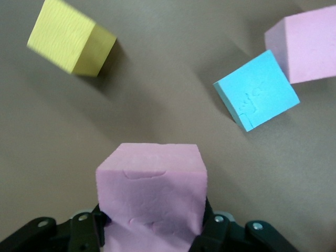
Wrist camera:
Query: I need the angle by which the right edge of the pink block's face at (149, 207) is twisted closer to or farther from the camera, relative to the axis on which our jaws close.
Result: closer to the camera by 3°
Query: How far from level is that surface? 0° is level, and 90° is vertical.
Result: 4°
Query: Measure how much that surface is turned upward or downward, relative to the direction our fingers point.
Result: downward by 7°
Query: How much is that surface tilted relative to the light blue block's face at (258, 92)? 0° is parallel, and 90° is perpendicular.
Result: 5°
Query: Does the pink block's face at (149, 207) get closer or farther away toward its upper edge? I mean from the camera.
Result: closer
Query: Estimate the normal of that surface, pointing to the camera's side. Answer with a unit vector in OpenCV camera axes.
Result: x=-0.06, y=0.20, z=-0.98
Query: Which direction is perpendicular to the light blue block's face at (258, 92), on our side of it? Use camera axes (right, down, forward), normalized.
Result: x=-0.13, y=0.16, z=-0.98
